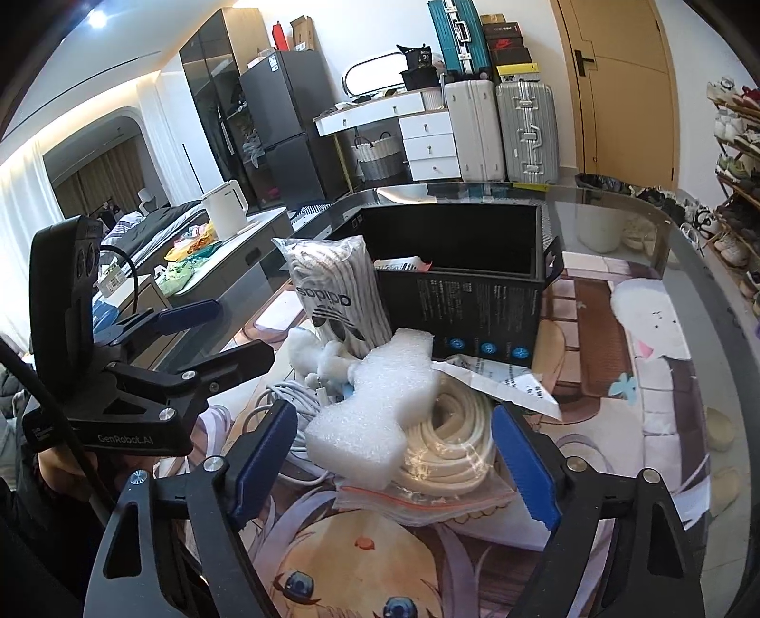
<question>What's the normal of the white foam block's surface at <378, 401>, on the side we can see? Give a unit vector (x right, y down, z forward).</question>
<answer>x=-0.03, y=-0.89, z=-0.46</answer>
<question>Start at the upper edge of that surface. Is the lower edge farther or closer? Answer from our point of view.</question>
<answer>Closer</answer>
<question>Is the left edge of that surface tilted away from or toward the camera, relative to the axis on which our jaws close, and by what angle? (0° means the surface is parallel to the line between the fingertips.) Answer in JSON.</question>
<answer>{"direction": "none", "degrees": 0}</answer>
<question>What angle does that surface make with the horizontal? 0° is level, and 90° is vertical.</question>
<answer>16°</answer>
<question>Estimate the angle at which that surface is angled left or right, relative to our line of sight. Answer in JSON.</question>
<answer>{"direction": "left", "degrees": 3}</answer>
